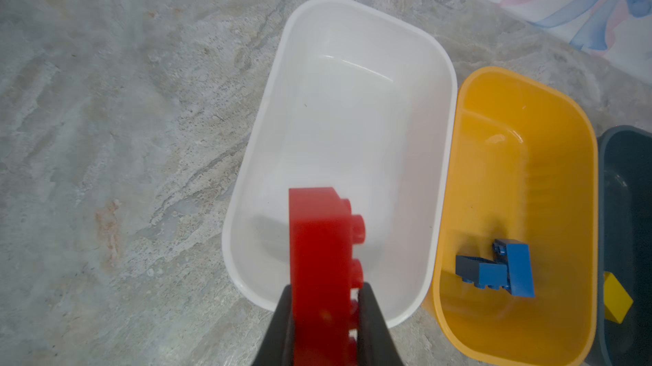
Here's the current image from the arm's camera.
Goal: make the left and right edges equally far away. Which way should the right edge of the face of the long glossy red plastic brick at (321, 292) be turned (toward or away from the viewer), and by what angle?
Turn it toward the viewer by 6°.
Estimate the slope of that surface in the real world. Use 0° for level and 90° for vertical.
14°.
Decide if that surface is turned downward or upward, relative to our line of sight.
Downward.
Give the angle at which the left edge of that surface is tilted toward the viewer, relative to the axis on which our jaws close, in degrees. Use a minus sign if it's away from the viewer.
5
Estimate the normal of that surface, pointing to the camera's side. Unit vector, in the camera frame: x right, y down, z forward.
(0.11, 0.14, -0.98)
